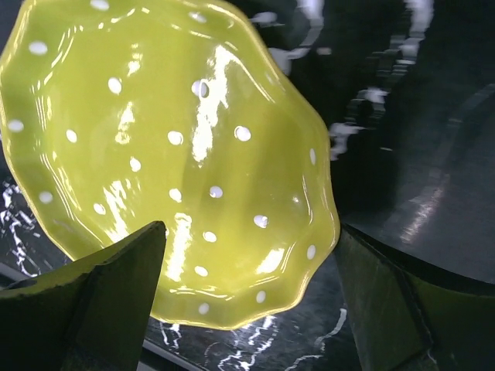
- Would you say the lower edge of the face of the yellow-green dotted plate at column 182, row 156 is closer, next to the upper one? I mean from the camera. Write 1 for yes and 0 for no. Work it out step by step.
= Normal (right, down, forward): x=-0.30, y=0.41, z=-0.86
Result: 0
